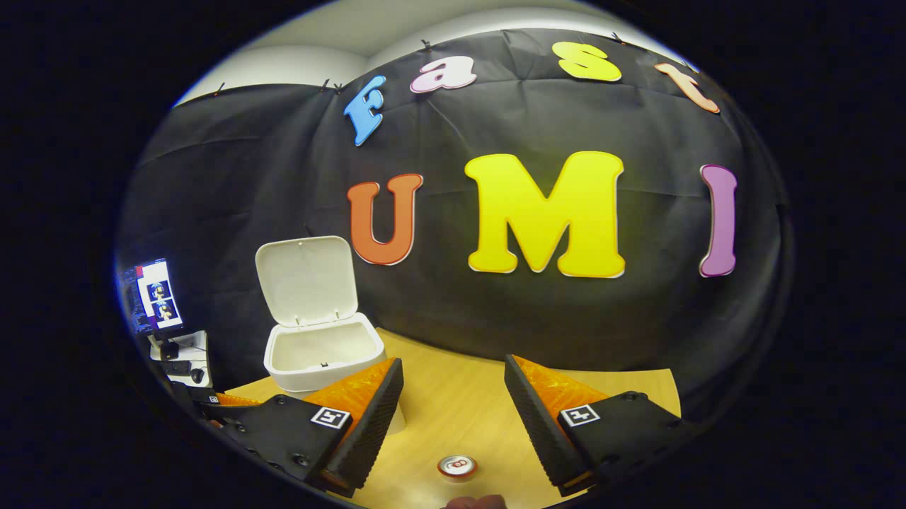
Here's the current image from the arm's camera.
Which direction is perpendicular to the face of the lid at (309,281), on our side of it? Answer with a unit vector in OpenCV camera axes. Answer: [0.57, 0.23, -0.79]
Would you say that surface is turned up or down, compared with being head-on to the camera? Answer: down
